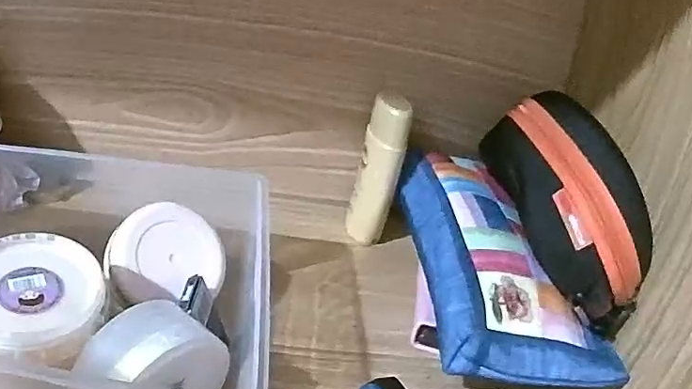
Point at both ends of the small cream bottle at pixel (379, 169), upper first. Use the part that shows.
(397, 95) and (358, 243)
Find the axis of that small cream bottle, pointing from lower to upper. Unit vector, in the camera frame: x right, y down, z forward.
x=0.22, y=-0.84, z=-0.49
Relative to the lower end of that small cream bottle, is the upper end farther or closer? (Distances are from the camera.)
Closer.
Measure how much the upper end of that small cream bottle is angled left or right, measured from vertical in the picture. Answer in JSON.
{"direction": "right", "degrees": 15}
